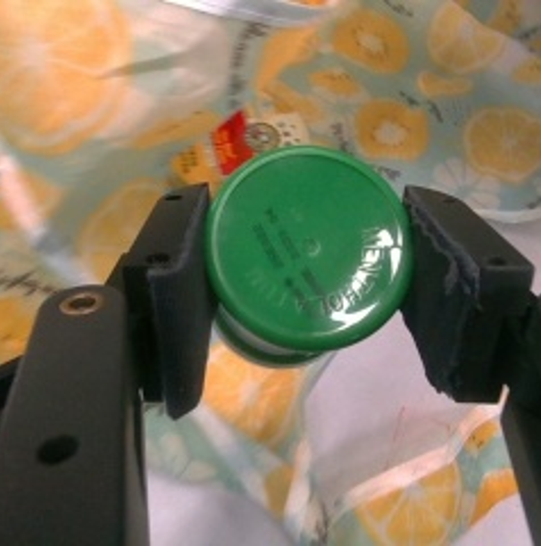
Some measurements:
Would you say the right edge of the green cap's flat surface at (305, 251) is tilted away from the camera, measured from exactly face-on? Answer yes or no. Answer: yes
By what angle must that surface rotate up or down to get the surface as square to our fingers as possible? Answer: turn it down by 35°
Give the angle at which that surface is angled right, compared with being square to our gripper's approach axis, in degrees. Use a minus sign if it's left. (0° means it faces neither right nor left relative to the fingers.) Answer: 5
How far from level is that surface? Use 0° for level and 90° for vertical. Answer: 6°
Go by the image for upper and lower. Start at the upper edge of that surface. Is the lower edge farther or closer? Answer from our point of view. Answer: closer
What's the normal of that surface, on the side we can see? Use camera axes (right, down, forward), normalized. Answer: (0.07, -0.30, -0.95)
